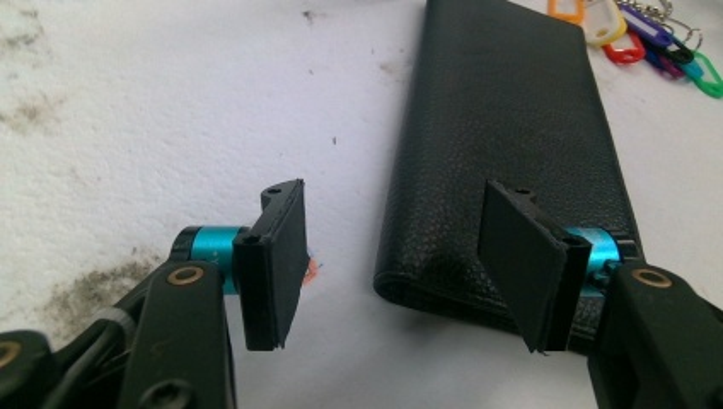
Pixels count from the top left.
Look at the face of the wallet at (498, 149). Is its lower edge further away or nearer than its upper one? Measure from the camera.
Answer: nearer
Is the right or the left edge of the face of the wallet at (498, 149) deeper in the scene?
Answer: the right edge
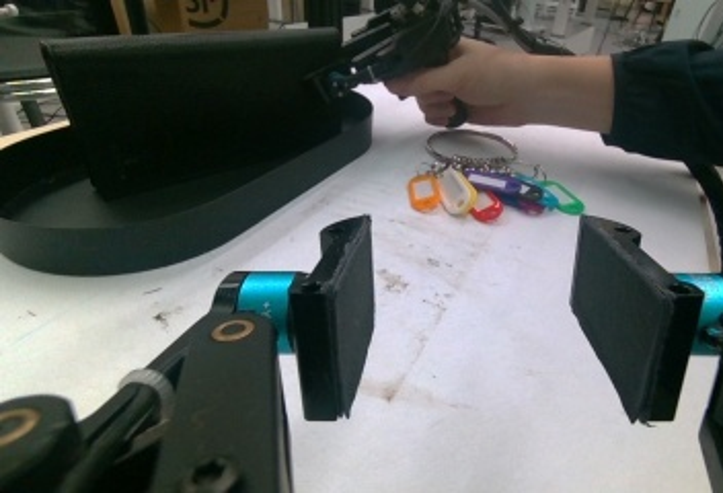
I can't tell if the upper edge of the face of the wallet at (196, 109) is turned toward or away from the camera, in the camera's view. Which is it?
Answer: toward the camera
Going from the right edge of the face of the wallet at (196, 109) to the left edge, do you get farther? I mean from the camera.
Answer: nope
